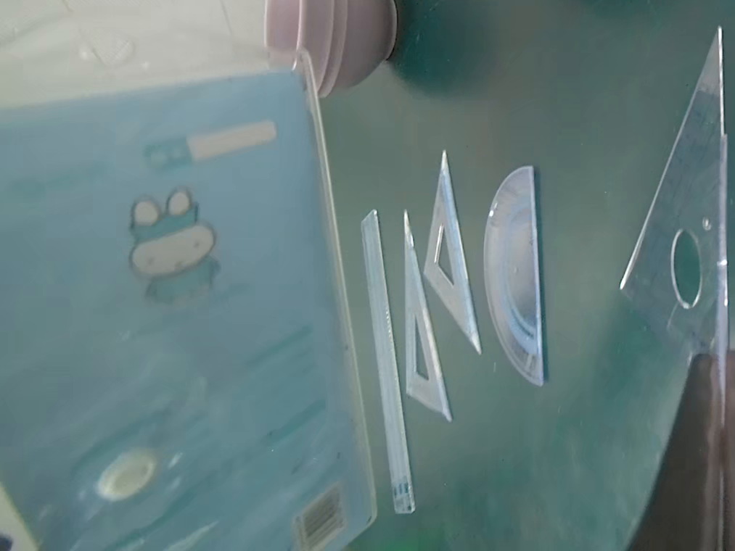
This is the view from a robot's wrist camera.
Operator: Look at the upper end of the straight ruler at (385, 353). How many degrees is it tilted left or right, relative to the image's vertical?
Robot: 7 degrees left
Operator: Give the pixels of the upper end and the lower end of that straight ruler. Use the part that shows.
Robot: (367, 210) and (406, 515)
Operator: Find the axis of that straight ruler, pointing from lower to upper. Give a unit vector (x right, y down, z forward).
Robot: (-0.18, -0.95, 0.23)
